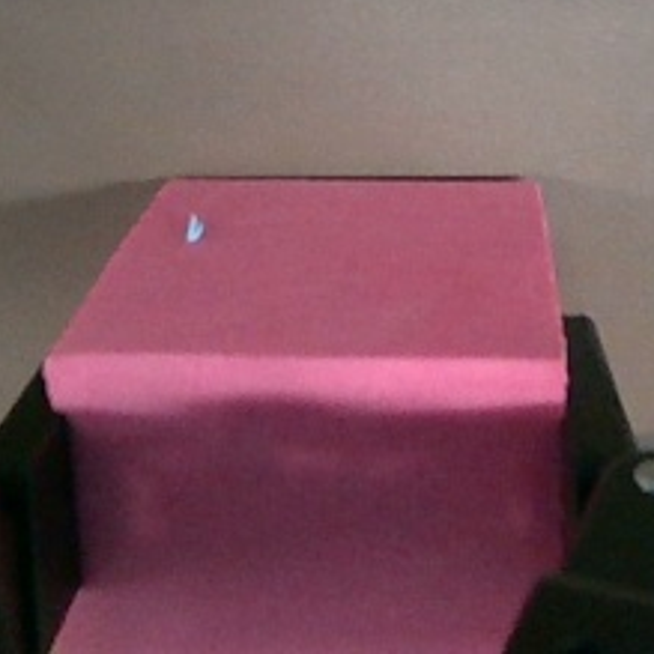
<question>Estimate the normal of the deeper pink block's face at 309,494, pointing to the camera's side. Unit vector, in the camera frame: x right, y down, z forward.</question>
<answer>[-0.08, 0.44, -0.89]</answer>
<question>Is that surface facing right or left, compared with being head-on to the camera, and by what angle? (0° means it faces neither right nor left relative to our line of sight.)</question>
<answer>6° left</answer>
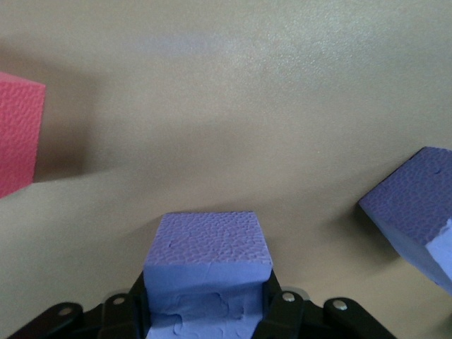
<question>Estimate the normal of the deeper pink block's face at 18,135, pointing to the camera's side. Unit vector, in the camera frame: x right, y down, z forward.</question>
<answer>[0.96, 0.25, 0.12]</answer>
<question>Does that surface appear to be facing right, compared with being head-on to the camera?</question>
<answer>Yes</answer>
